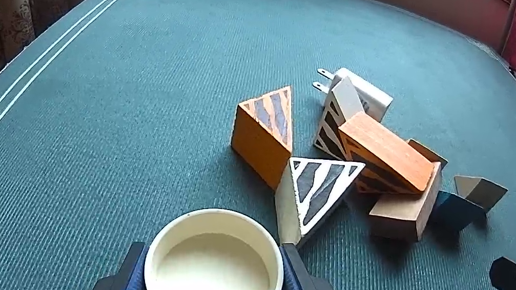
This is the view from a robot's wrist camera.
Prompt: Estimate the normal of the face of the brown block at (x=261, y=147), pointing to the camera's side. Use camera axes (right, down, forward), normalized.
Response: [-0.74, 0.31, -0.60]

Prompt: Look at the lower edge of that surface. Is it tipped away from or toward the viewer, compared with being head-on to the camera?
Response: Away

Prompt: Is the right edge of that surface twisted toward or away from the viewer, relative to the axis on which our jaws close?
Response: Toward

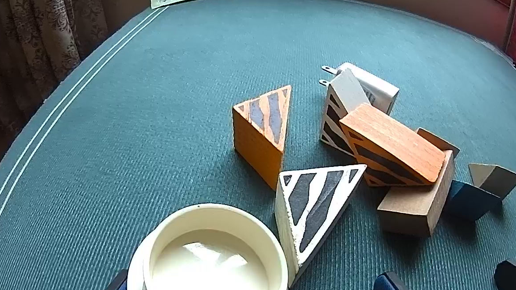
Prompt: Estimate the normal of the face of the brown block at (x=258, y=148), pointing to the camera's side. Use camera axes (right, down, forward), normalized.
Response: [-0.80, 0.38, -0.46]

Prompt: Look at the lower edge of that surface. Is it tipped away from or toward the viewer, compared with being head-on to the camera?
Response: Away

